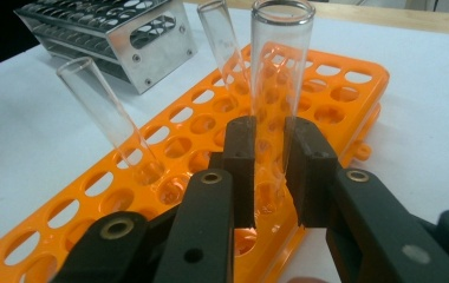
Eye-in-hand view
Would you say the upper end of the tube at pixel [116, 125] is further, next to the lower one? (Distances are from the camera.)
Nope.
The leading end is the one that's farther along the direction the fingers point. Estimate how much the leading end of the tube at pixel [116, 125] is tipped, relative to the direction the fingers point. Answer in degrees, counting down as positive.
64
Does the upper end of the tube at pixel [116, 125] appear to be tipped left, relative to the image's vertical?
Yep.
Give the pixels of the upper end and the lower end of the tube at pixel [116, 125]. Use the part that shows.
[70, 61] and [155, 181]
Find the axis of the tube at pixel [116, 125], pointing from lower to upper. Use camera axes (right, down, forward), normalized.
[-0.25, -0.71, -0.66]
